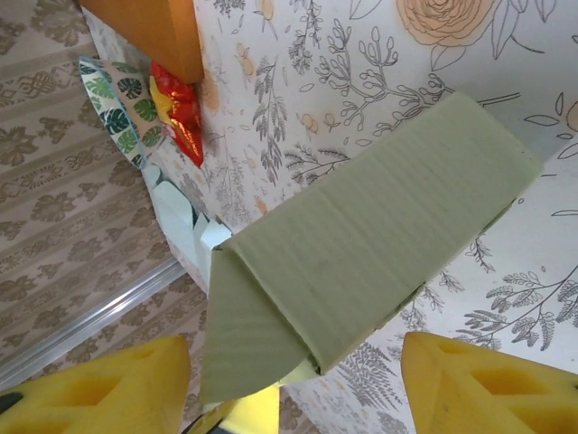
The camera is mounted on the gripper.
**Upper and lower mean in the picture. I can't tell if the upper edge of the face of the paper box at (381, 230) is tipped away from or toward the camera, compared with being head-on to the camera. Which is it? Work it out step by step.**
Normal (right, down, forward): [0.11, -0.38, -0.92]
Result: away from the camera

